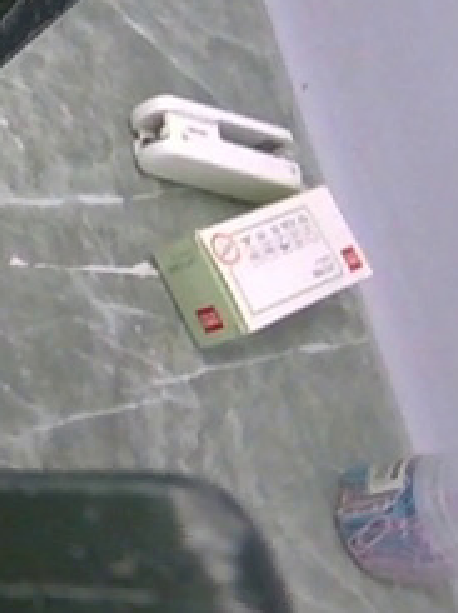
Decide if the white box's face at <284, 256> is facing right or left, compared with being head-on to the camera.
right
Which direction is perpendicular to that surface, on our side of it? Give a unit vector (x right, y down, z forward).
x=0.71, y=-0.30, z=-0.63
